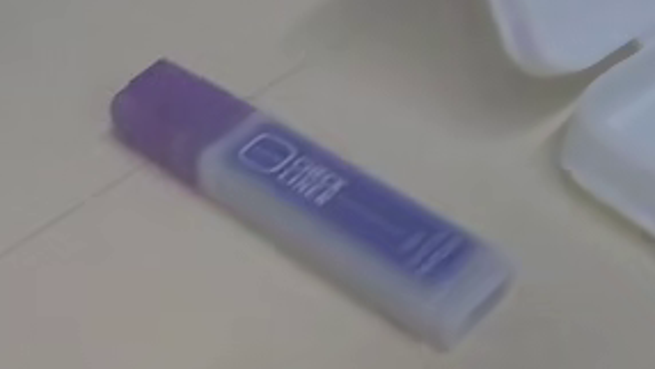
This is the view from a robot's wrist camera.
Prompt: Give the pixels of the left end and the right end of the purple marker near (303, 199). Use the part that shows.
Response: (122, 82) and (484, 317)

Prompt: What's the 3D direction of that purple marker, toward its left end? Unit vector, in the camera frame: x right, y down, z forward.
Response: [-0.75, -0.48, 0.45]

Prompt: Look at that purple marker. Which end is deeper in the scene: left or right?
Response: Left.

